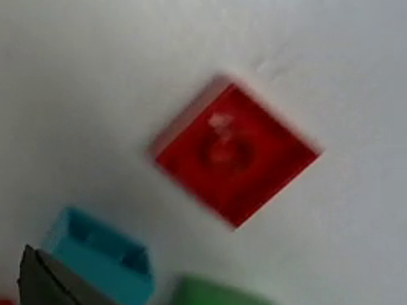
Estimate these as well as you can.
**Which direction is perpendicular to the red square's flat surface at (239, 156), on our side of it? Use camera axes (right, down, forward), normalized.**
x=0.10, y=0.16, z=-0.98

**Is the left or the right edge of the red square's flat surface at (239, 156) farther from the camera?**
right

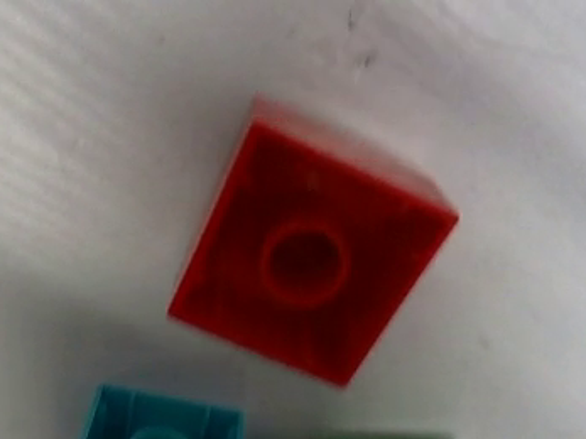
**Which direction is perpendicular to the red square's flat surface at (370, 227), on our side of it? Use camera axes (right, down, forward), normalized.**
x=-0.03, y=0.36, z=-0.93

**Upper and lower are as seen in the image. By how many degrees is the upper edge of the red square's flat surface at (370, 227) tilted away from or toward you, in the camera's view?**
toward by 22 deg

